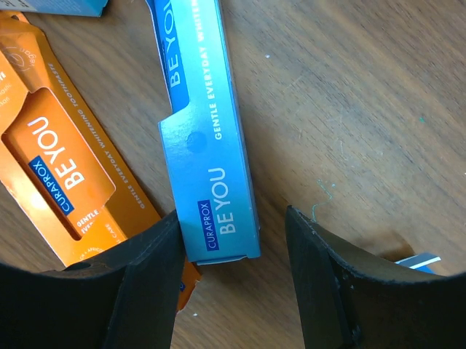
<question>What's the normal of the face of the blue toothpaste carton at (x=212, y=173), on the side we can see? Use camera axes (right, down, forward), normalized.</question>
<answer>[-0.15, 0.11, -0.98]</answer>
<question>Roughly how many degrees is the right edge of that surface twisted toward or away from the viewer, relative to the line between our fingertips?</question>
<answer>7° toward the viewer</answer>
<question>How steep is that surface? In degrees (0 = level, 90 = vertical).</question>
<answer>4°</answer>
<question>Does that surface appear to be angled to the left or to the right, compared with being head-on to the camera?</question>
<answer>To the left</answer>
